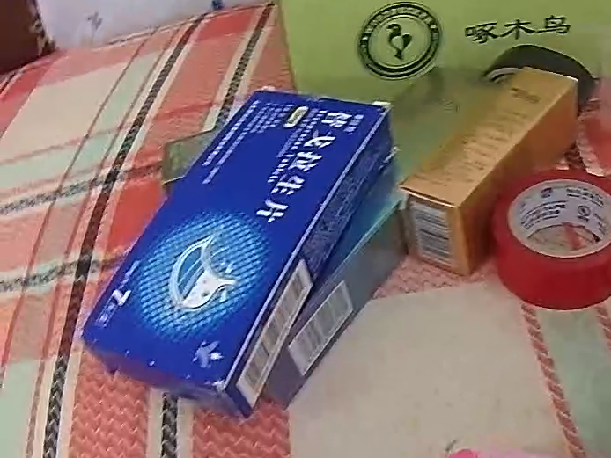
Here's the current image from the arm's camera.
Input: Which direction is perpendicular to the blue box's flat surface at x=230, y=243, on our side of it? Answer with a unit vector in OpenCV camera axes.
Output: [-0.23, -0.68, -0.69]
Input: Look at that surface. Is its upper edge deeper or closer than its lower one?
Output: deeper
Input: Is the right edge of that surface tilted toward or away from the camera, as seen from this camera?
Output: toward
